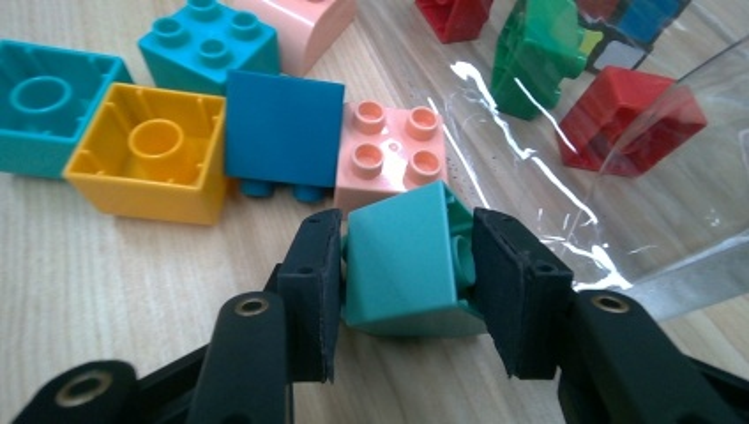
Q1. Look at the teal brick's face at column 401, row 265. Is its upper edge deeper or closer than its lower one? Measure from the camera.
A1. deeper

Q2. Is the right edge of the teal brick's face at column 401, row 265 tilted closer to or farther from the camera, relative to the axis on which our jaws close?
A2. closer

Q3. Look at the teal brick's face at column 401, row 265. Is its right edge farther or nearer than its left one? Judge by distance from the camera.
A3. nearer

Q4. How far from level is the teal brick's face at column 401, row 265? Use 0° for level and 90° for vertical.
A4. 40 degrees

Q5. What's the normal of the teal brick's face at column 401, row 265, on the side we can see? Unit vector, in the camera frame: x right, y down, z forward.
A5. [-0.53, -0.32, -0.79]

